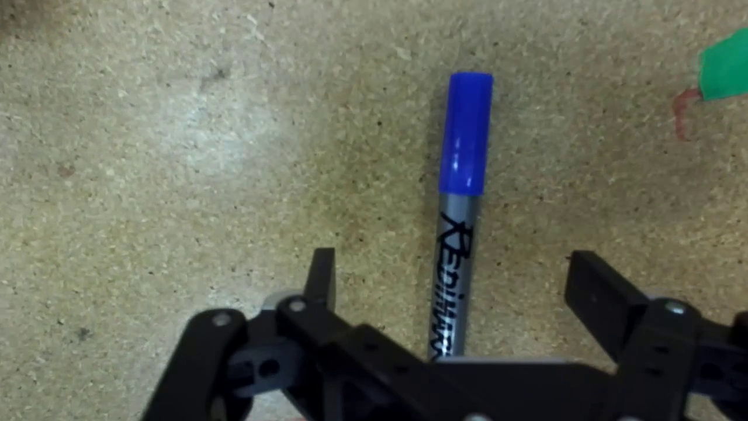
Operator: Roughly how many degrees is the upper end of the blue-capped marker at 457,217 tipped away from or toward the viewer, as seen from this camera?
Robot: 15° toward the viewer
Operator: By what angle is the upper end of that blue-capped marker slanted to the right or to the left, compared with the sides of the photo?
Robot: 5° to the right
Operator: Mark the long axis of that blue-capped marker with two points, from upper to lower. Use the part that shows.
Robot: 471,72 and 444,362
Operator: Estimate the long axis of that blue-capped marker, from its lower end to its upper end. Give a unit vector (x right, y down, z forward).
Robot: (0.05, -0.97, -0.22)
